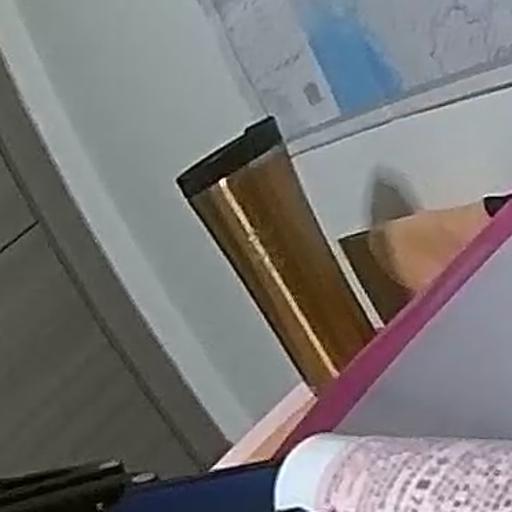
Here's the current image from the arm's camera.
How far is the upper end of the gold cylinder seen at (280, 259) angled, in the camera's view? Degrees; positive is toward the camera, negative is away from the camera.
17
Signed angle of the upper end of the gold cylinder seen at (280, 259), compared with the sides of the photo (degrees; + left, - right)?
29
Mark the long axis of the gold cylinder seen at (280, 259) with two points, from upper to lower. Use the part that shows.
(220, 144) and (346, 371)
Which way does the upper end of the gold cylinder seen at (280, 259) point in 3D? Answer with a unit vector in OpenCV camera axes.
(-0.50, -0.83, -0.26)
